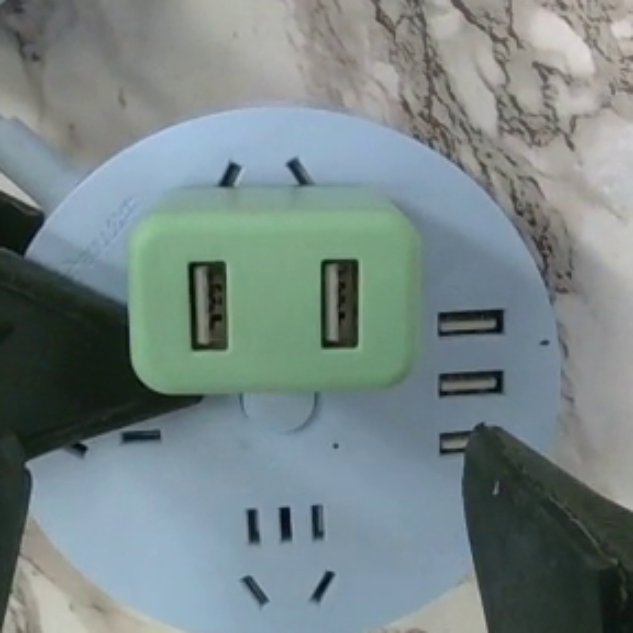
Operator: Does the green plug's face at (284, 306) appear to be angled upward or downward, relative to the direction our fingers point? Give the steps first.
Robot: Normal (right, down, forward): x=0.07, y=0.23, z=-0.97
Fingers: x=-0.03, y=-0.76, z=0.65
Result: Upward
